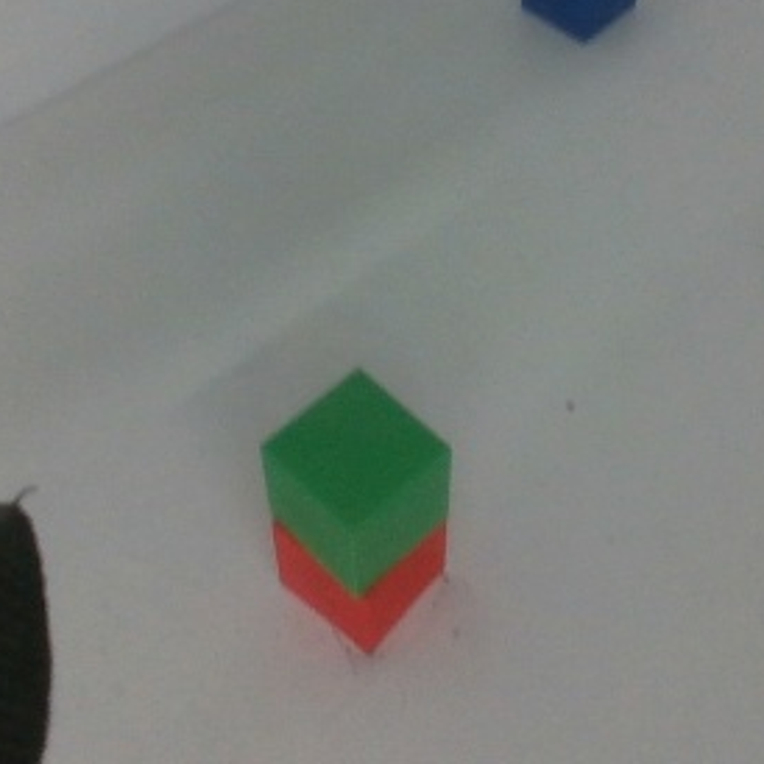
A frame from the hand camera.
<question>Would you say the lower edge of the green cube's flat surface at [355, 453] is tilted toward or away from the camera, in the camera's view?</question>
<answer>toward</answer>
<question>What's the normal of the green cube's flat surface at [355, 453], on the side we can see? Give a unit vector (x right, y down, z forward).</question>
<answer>[-0.01, -0.52, -0.85]</answer>
